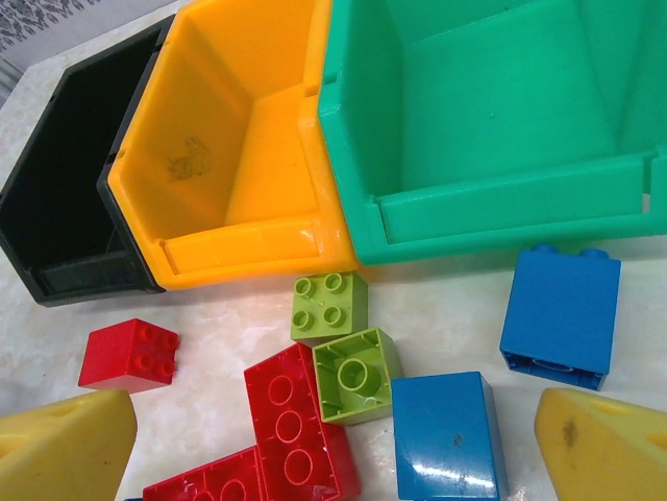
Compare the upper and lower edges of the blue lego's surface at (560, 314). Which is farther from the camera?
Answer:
the upper edge
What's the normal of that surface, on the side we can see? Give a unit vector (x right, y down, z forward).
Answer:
(-0.44, -0.42, -0.79)
